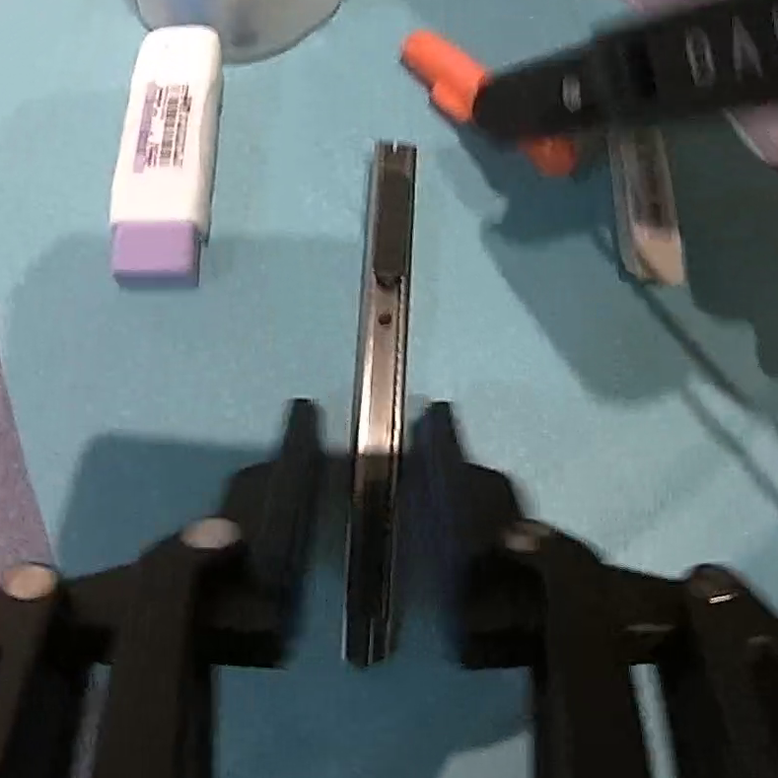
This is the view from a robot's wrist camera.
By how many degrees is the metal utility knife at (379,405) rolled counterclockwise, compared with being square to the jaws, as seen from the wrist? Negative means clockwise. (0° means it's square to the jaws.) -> -3
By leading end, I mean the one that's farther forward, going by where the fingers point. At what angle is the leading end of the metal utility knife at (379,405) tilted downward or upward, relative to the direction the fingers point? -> 49 degrees up
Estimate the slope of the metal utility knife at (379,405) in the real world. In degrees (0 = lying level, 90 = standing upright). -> 4 degrees
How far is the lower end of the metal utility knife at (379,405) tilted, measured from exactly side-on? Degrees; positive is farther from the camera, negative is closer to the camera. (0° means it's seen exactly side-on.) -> -16
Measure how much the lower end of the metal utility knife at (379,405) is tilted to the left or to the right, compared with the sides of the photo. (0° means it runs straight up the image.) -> 3 degrees left
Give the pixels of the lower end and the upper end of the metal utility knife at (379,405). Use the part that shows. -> (366,667) and (391,140)
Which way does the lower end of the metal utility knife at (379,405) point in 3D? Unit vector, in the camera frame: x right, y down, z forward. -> x=-0.04, y=0.97, z=-0.25
